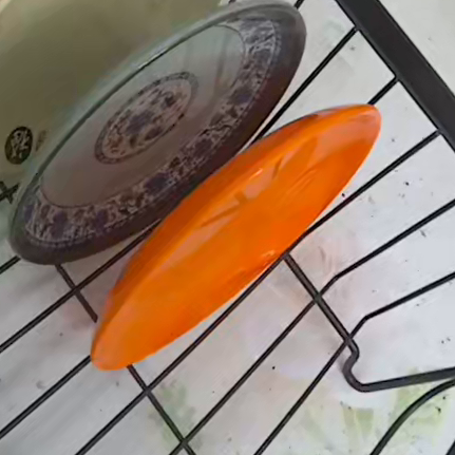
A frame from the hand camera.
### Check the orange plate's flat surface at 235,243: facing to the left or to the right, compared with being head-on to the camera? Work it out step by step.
Normal (right, down, forward): (0.61, 0.72, -0.33)
Result: right

